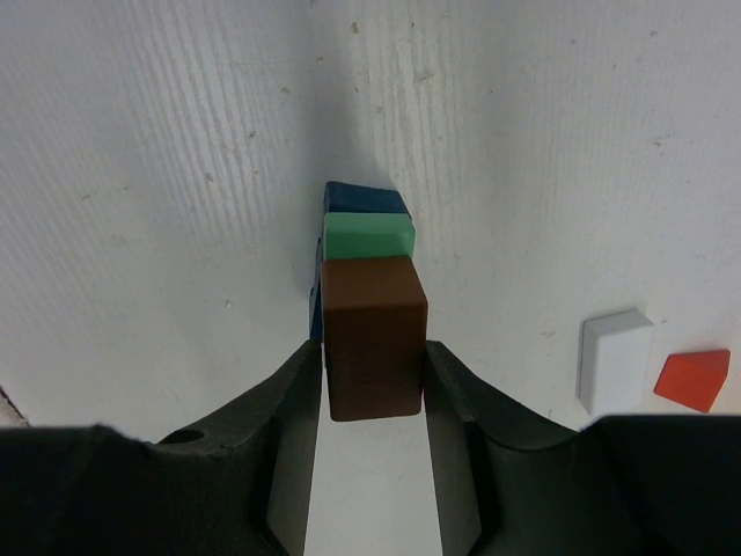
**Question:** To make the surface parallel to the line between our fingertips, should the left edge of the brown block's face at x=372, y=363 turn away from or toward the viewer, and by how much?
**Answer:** turn it 6° away from the viewer

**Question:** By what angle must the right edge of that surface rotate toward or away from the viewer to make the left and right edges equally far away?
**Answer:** turn it 7° toward the viewer

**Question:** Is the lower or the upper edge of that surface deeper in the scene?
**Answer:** lower

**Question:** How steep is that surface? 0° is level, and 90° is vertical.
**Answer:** 2°

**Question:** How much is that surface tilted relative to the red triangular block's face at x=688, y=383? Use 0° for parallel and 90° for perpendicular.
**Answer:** 42°

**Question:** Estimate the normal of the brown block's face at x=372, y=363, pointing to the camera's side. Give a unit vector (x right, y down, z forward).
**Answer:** [0.09, 0.45, -0.89]

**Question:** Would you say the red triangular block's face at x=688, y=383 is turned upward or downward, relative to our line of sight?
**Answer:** down

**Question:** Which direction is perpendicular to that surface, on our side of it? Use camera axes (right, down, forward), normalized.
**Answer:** [-0.60, 0.35, -0.72]

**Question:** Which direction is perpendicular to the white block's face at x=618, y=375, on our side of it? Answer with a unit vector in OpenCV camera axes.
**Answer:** [0.02, 0.51, -0.86]

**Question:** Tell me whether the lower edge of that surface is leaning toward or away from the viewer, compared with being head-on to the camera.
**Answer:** away

